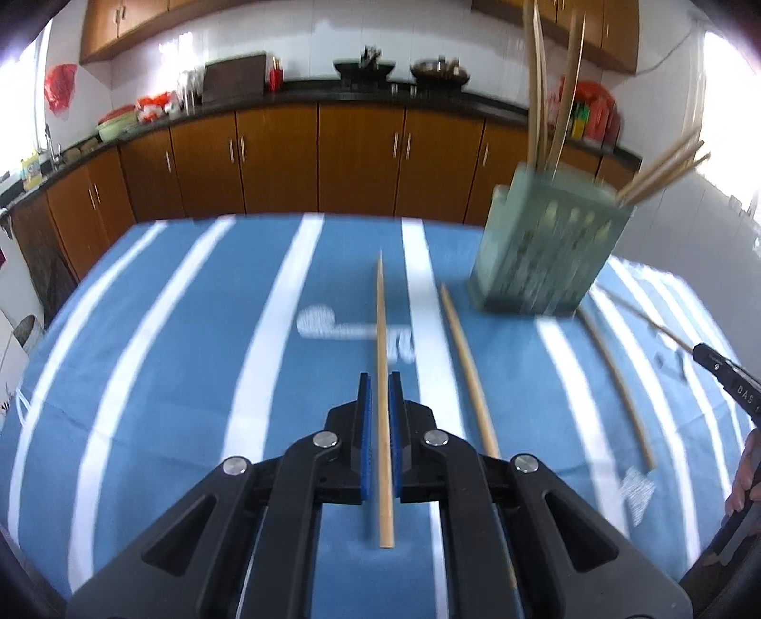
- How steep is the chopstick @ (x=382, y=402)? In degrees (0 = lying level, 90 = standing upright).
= 1°
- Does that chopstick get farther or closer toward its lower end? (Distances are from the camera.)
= closer
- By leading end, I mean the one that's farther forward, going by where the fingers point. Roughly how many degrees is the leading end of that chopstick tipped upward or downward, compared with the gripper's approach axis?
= up by 28°
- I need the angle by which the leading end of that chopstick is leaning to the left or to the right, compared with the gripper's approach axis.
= 0°
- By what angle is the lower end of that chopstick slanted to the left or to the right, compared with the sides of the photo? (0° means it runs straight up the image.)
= right by 1°
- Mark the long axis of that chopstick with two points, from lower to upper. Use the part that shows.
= (x=385, y=548) and (x=379, y=254)
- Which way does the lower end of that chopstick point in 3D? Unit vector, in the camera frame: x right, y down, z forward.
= (0.01, 0.68, -0.73)
